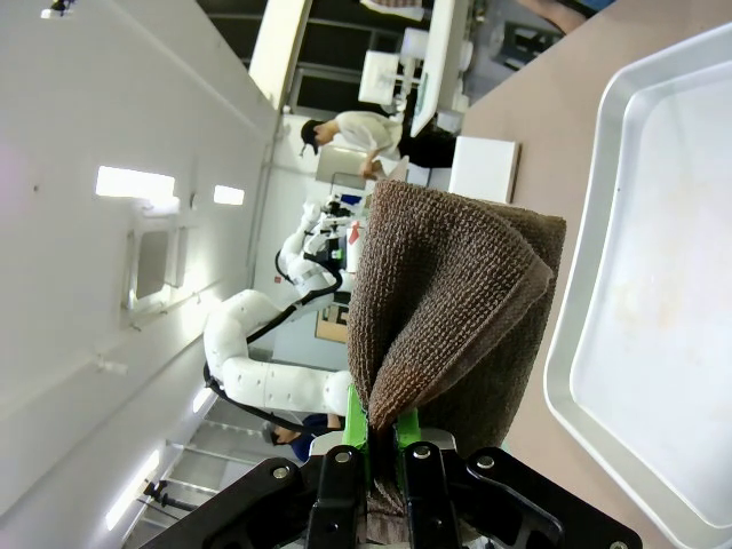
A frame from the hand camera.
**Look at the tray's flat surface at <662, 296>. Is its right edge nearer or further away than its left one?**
Nearer

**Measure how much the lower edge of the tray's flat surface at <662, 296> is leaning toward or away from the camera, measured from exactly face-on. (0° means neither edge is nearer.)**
13 deg toward

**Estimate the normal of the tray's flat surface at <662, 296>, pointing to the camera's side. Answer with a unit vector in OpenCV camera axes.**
(-0.98, -0.17, -0.08)

